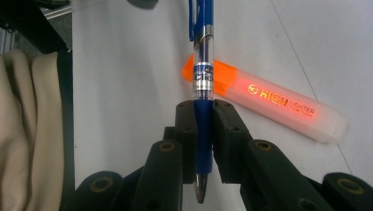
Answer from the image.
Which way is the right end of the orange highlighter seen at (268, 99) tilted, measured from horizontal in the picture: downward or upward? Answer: Down.
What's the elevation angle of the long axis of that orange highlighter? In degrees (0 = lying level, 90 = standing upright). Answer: 1 deg.
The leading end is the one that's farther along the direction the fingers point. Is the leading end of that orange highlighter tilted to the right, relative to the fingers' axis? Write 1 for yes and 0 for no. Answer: 0
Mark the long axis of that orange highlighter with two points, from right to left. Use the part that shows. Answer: (345, 132) and (208, 74)
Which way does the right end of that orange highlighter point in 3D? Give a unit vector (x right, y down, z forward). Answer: x=0.86, y=0.42, z=-0.28
